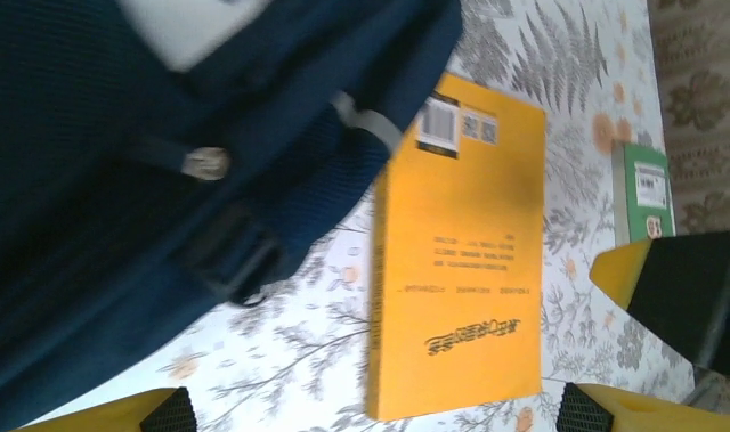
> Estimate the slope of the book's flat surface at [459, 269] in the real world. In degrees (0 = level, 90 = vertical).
1°
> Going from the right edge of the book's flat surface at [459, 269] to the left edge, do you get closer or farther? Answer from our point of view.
closer
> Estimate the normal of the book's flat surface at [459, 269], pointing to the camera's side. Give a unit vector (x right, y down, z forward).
x=0.55, y=-0.08, z=-0.83
